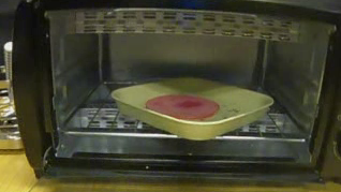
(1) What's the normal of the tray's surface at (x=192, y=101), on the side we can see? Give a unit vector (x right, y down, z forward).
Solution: [0.02, -0.92, -0.40]
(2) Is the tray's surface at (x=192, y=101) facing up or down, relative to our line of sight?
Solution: up
